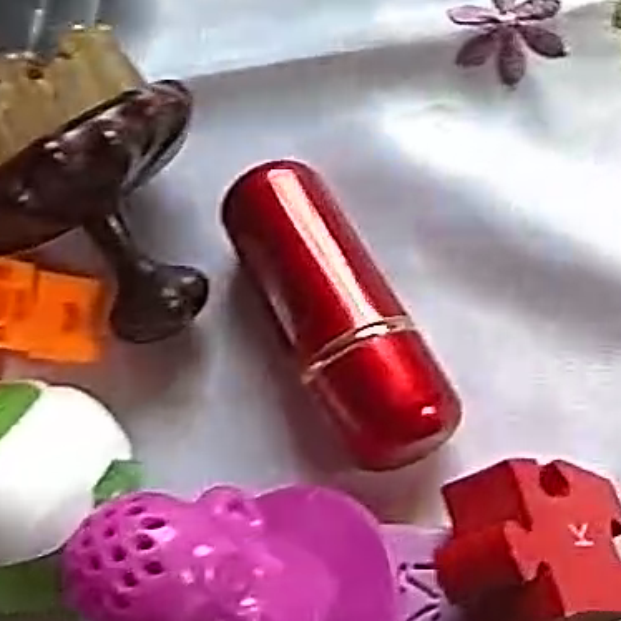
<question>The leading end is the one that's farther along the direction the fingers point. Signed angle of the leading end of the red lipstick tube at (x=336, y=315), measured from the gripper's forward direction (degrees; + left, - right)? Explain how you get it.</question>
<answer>Ends: upper (x=254, y=167); lower (x=421, y=461)
Axis, lower to upper (right, down, forward): x=-0.43, y=-0.82, z=0.39
Fingers: x=0.05, y=-0.68, z=0.73
Result: 29</answer>
